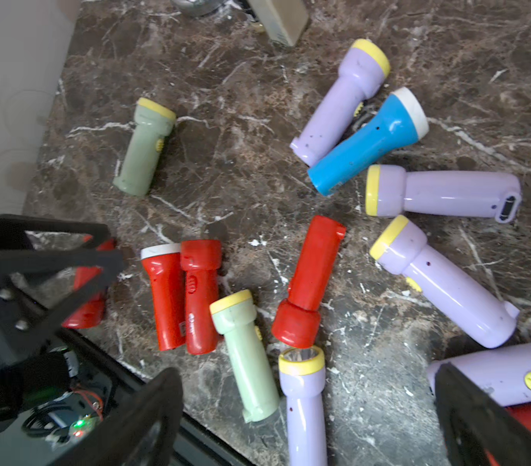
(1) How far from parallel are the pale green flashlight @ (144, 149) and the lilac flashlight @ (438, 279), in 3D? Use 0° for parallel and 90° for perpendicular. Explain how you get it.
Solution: Ends: upper (158, 103); lower (131, 194)
Axis, lower to upper (right, down, forward): x=0.36, y=-0.91, z=-0.21
Other ends: right (506, 340); left (384, 230)
Other axis, left to right: x=0.68, y=0.66, z=-0.31
Result: 74°
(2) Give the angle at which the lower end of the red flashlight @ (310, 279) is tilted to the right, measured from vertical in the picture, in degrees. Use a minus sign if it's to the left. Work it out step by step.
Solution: Ends: lower (290, 345); upper (329, 218)
Result: -17
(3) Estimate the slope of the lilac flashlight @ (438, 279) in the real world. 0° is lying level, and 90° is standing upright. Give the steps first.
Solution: Ends: right (506, 340); left (384, 230)
Axis, left to right (right, down, forward): x=0.68, y=0.66, z=-0.31
Up: x=-0.47, y=-0.09, z=-0.88
Result: 6°
